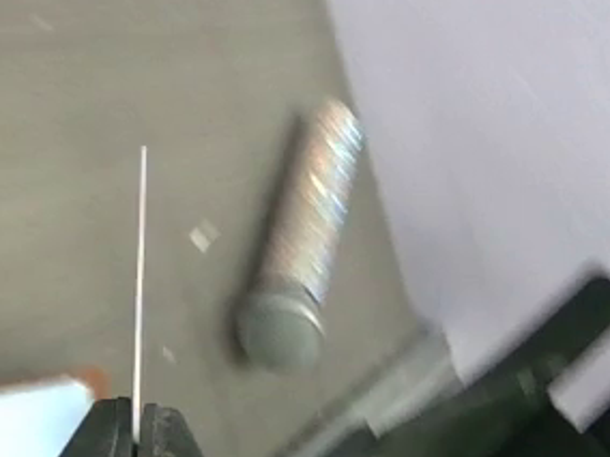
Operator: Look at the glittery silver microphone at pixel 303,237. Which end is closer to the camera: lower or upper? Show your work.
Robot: Ends: upper 340,102; lower 268,367
Axis, lower to upper (right, down, forward): [0.18, -0.66, 0.73]
Result: The lower end
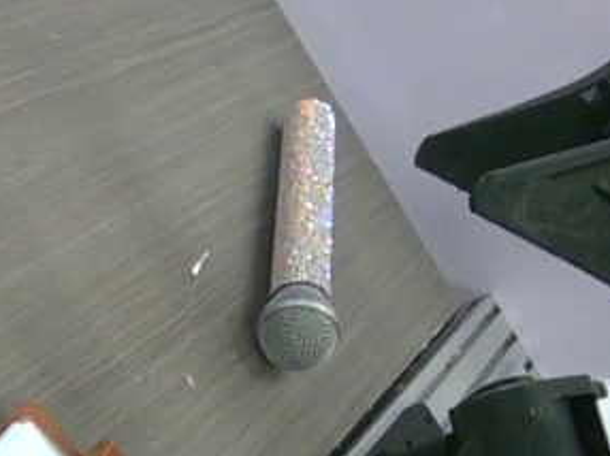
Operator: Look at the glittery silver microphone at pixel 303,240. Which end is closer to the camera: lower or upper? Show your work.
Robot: Ends: upper 311,101; lower 296,370
Axis, lower to upper (right, down, forward): [0.02, -0.64, 0.76]
Result: The lower end
